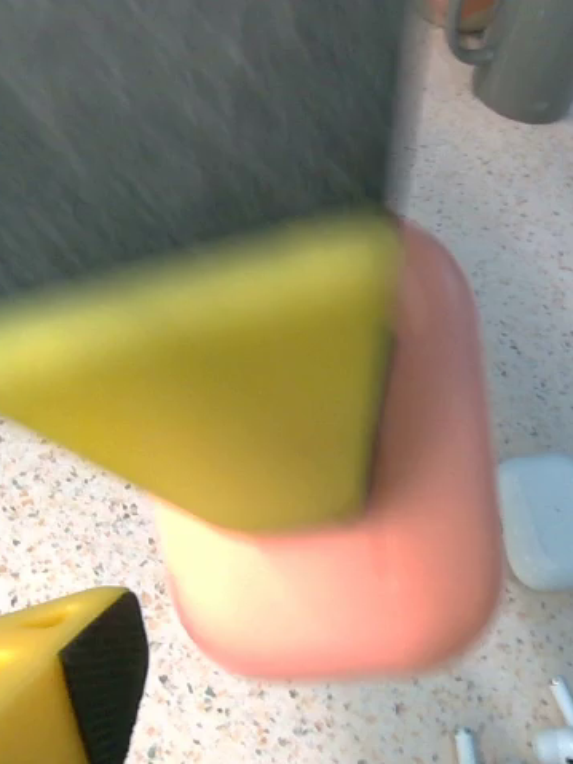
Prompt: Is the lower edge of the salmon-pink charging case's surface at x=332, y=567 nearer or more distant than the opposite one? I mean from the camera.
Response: more distant

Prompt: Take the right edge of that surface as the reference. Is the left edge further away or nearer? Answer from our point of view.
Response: further away

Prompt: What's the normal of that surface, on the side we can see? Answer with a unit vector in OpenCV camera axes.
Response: [-0.22, 0.15, -0.96]

